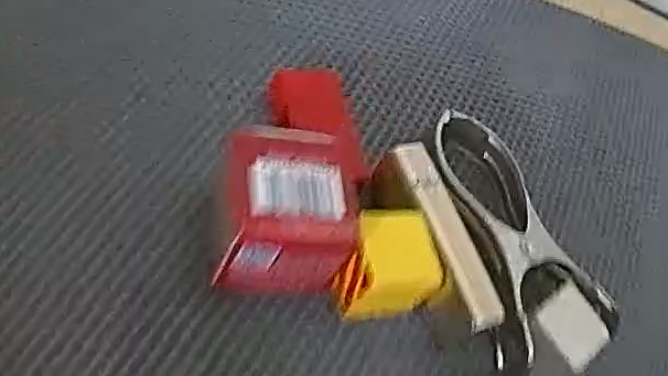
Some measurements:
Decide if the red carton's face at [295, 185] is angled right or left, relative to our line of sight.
Right.
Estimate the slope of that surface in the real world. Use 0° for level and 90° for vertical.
2 degrees.
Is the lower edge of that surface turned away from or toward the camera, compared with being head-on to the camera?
Toward.
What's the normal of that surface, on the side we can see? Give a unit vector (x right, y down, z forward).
[0.37, -0.56, -0.74]
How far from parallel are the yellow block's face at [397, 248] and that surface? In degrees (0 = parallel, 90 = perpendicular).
5 degrees.
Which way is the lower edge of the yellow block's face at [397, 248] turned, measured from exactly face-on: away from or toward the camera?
Toward.
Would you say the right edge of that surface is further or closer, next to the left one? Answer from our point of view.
Further.
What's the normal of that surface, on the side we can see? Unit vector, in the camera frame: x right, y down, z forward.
[0.41, -0.49, -0.77]
